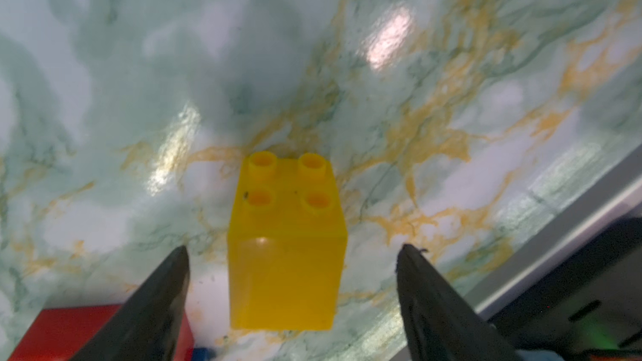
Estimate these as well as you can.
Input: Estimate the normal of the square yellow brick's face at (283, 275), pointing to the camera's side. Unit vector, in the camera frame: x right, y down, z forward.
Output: x=0.11, y=0.63, z=-0.77
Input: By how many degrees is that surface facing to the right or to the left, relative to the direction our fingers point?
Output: 0°
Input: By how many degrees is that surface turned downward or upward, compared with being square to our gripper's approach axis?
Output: up by 3°
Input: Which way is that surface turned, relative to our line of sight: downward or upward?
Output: down
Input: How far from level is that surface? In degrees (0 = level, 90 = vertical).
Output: 1°
